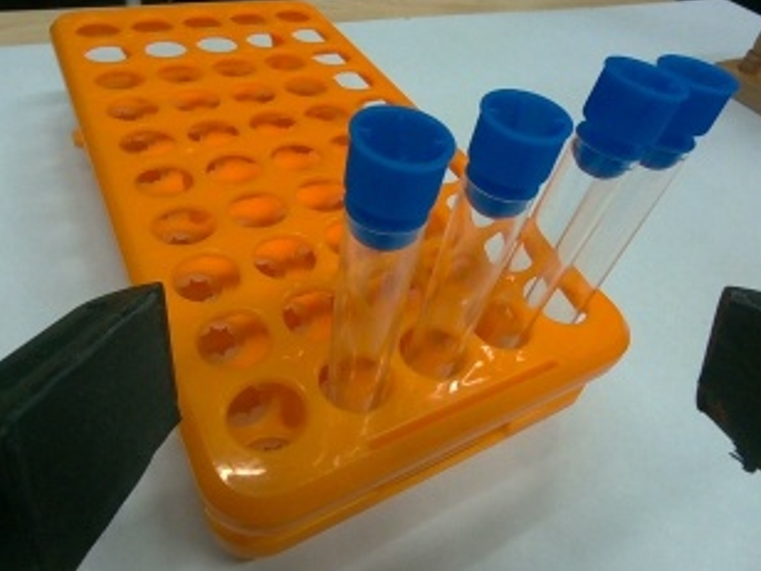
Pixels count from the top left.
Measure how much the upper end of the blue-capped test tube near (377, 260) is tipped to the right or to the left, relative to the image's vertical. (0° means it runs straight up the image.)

to the right by 10 degrees

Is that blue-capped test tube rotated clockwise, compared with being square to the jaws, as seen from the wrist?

yes

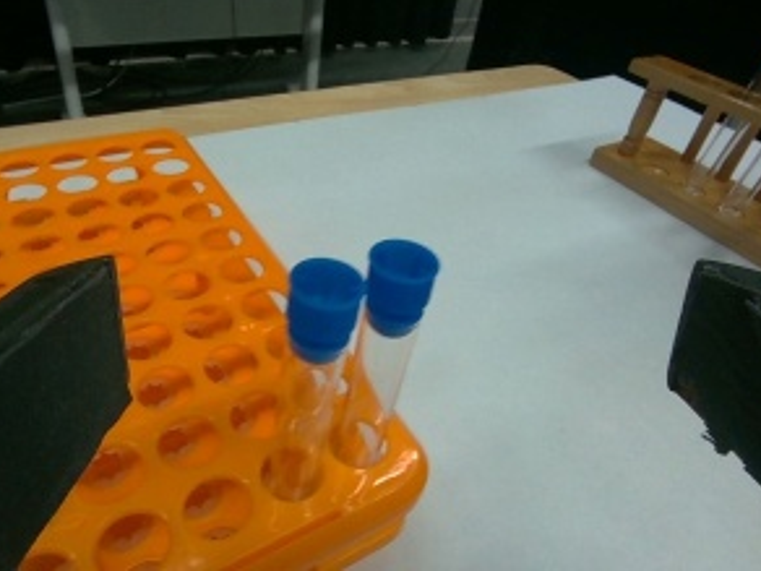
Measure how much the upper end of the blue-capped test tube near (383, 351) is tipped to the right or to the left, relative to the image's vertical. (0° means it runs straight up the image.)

to the right by 15 degrees

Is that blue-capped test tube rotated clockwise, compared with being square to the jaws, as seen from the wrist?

yes

